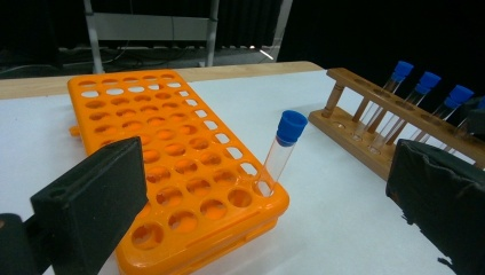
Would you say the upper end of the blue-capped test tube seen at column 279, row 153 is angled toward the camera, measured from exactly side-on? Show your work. Ends: upper column 297, row 112; lower column 262, row 194
Axis, lower to upper (right, down, forward): [0.21, -0.75, -0.63]
Result: Yes
